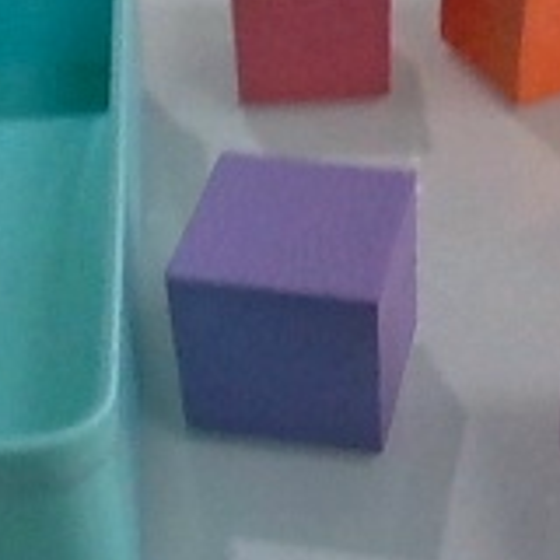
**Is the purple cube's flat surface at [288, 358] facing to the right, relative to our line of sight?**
no

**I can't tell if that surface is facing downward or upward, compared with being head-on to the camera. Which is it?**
downward

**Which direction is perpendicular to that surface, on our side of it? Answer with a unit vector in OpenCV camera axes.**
x=-0.22, y=0.66, z=-0.72

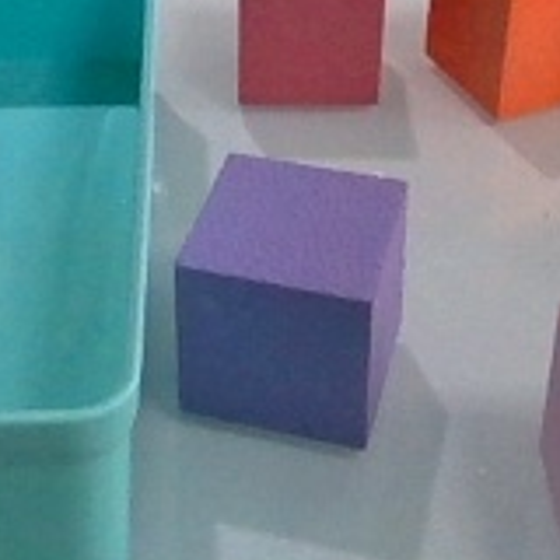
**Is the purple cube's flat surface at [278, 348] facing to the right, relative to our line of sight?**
no

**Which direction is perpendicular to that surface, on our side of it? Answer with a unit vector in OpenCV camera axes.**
x=-0.23, y=0.65, z=-0.73

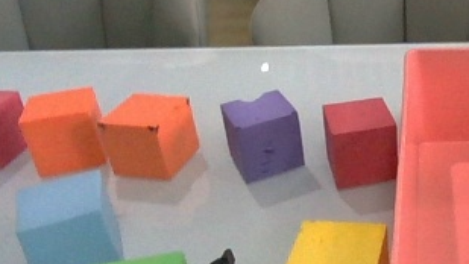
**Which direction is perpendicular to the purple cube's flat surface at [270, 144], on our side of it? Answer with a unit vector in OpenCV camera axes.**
x=0.28, y=0.44, z=-0.85

